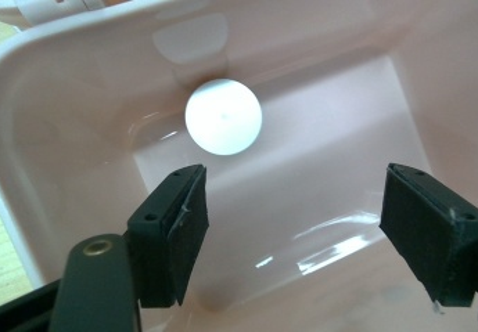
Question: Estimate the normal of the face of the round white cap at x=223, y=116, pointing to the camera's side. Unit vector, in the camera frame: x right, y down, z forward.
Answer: (0.02, -0.03, -1.00)

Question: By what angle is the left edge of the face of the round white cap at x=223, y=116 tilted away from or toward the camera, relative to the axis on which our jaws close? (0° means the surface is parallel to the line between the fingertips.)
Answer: 7° toward the camera

